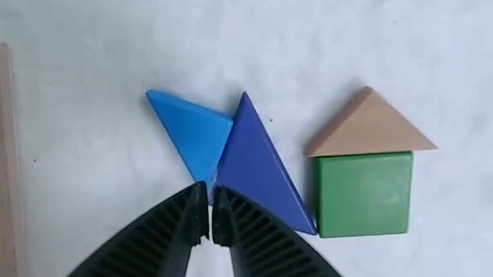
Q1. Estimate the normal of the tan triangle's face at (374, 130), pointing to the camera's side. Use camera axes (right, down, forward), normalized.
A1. [0.01, 0.28, -0.96]

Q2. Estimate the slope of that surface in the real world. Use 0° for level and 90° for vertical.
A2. 1 degree

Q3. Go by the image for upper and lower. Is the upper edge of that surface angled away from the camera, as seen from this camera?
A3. no

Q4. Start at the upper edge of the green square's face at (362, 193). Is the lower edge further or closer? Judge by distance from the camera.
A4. further

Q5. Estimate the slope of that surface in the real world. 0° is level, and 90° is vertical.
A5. 1 degree

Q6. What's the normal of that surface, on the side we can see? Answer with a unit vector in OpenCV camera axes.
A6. [0.02, 0.29, -0.96]

